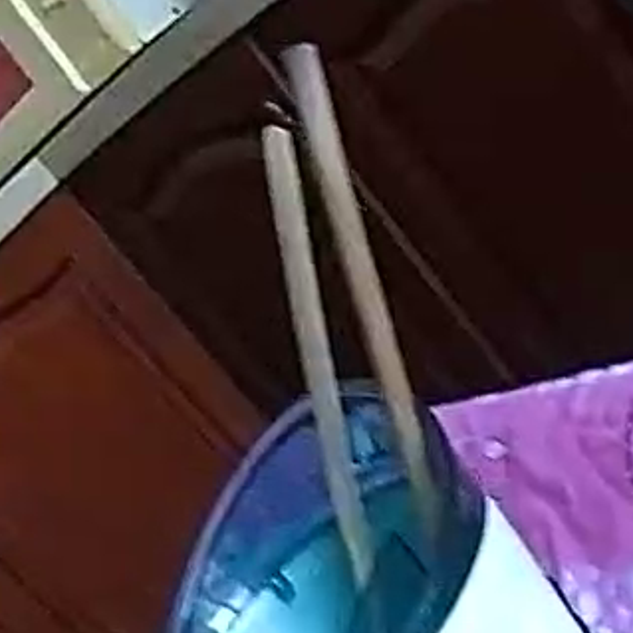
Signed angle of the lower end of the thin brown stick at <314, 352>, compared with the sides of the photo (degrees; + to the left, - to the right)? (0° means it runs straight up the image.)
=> -11
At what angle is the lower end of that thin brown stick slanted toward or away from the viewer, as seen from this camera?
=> 0 degrees.
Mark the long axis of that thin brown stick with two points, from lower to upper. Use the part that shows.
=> <365, 584> and <275, 118>
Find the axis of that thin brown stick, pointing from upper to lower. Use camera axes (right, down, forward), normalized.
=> x=0.21, y=0.98, z=-0.03
